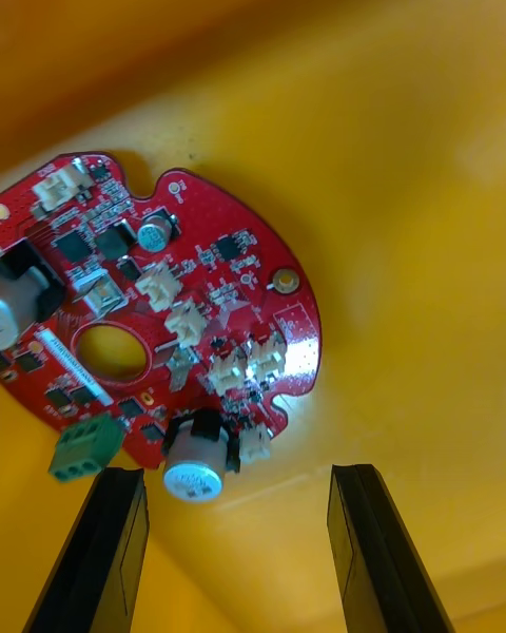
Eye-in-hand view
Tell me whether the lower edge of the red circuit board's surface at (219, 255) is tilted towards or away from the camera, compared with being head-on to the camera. away
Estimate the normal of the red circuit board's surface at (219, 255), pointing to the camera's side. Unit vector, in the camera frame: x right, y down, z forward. [-0.05, 0.55, -0.83]
